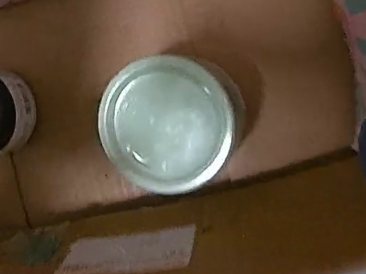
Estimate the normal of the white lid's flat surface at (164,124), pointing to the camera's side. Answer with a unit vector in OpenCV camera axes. [-0.22, 0.23, -0.95]
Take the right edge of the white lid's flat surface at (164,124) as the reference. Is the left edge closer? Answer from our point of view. no
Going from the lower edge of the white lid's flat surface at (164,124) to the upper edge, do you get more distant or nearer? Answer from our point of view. nearer
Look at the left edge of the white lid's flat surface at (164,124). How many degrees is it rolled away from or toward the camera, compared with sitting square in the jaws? away by 14°
